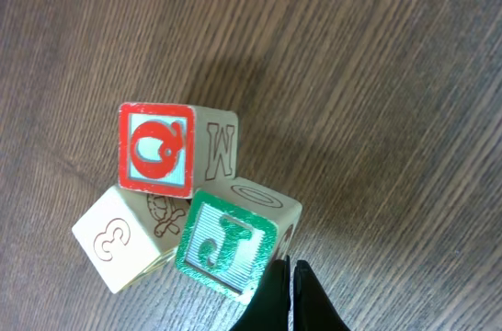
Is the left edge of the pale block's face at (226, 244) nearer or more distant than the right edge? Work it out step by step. Normal (right, down, forward): [-0.39, 0.07, -0.92]
Result: More distant
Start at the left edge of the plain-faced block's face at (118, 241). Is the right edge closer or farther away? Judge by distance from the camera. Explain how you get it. Normal (right, down, forward): [-0.39, 0.09, -0.91]
Result: Closer
